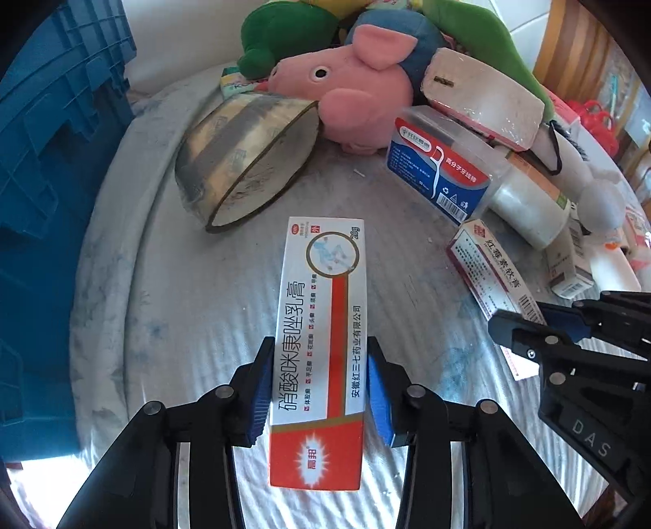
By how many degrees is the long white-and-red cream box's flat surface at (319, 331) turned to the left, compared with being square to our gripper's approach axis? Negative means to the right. 2
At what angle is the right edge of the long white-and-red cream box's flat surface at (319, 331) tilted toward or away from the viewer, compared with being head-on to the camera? 1 deg toward.
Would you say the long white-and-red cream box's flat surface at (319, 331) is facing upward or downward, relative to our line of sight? Up.
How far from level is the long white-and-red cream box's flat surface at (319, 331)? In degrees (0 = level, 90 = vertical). 2 deg.
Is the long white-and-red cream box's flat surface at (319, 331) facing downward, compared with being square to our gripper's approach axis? Nope.
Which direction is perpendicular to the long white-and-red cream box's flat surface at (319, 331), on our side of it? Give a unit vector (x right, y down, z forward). (0.00, -0.44, -0.90)
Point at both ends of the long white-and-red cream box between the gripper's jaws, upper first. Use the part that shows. (325, 217) and (310, 490)
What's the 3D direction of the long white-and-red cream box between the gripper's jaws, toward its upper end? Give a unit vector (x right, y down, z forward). (0.04, -0.89, 0.46)
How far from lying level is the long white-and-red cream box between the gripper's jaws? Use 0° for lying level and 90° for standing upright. 0 deg.
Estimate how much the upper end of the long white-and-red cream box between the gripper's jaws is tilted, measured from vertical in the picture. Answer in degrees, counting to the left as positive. -3
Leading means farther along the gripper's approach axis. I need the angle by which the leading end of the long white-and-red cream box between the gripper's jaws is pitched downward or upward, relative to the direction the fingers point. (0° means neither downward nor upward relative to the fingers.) 51 deg up.
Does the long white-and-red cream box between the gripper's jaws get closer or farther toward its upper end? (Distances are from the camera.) Farther.
